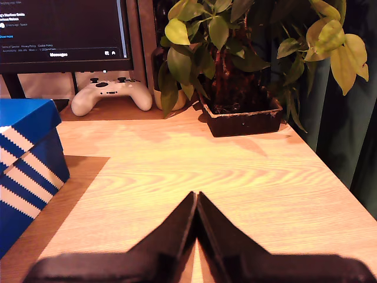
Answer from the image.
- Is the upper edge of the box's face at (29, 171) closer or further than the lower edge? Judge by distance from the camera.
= closer
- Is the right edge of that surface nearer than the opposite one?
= no
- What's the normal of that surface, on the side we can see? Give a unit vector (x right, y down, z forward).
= x=0.99, y=0.12, z=-0.10
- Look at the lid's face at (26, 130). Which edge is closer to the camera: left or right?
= left
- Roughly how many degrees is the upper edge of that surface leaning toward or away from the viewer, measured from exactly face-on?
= toward by 1 deg
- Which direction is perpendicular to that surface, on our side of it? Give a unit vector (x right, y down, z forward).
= x=0.99, y=0.03, z=-0.17
